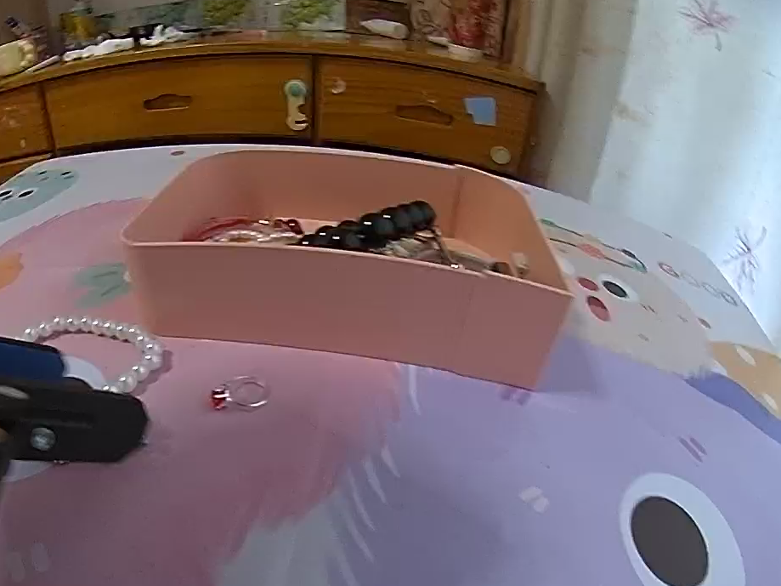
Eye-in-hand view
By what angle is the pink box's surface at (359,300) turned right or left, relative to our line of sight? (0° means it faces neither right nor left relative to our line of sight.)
left by 7°

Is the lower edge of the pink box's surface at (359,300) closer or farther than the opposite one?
farther

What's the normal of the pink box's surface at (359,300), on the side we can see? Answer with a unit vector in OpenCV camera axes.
[-0.05, 0.53, -0.85]

